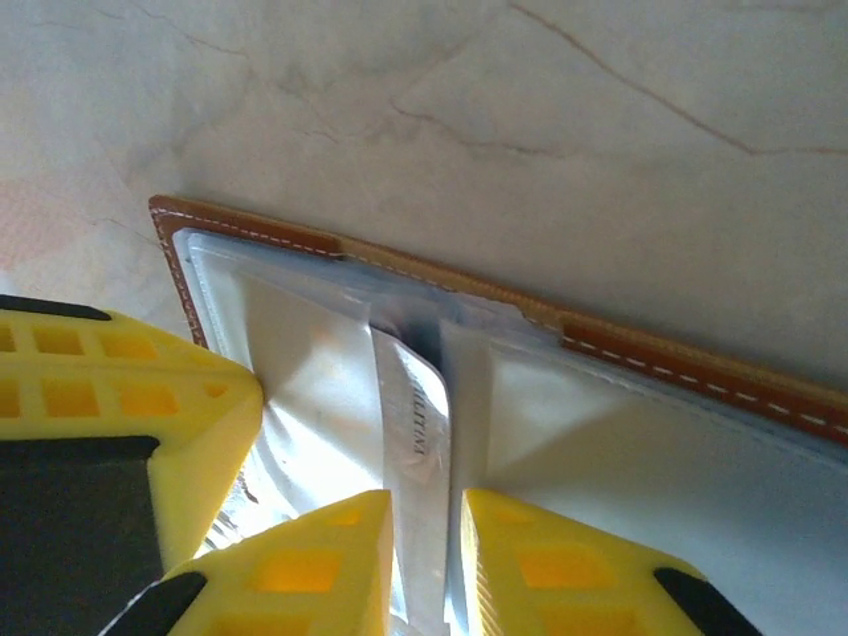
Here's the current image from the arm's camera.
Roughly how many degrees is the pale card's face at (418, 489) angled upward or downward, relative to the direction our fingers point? 4 deg down
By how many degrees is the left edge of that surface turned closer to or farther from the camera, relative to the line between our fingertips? 35 deg farther
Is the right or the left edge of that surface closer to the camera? right
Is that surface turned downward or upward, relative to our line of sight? down
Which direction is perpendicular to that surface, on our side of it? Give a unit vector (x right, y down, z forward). [-0.56, 0.42, -0.71]
